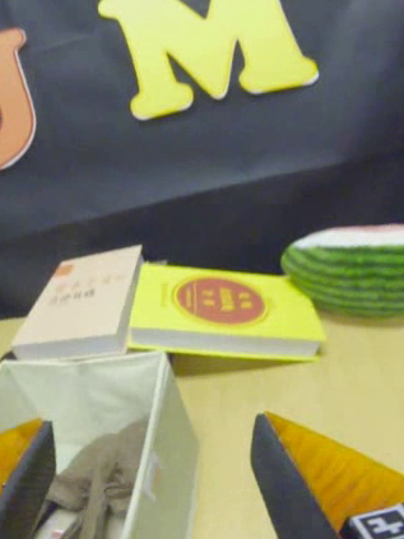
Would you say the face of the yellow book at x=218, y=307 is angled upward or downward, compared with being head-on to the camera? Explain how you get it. Normal (right, down, forward): (0.15, -0.87, -0.47)
Result: Up
